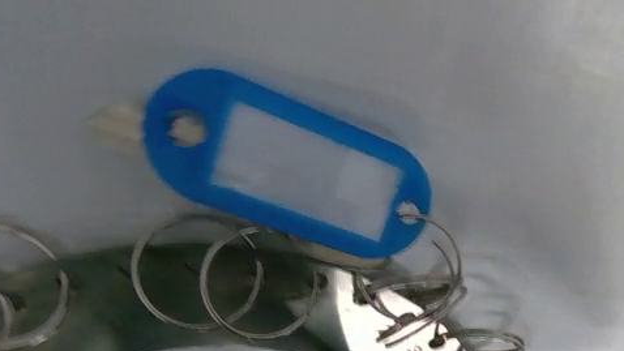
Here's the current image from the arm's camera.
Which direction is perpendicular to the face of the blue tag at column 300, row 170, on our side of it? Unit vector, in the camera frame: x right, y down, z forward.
[0.02, 0.33, -0.94]
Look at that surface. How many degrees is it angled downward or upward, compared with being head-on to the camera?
down by 19 degrees
